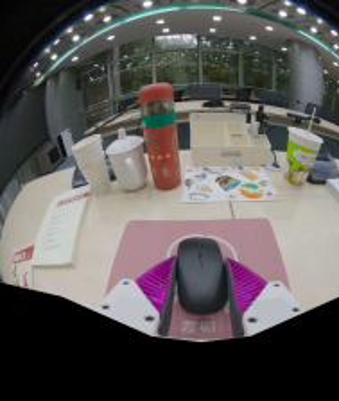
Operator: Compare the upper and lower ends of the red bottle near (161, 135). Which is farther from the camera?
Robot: lower
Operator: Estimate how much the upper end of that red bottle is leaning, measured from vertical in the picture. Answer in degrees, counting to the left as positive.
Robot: 8
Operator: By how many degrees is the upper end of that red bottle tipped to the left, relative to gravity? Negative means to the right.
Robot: 0
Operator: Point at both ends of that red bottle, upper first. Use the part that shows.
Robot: (155, 83) and (170, 189)
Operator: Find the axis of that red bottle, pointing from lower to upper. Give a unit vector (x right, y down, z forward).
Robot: (-0.17, -0.78, -0.60)
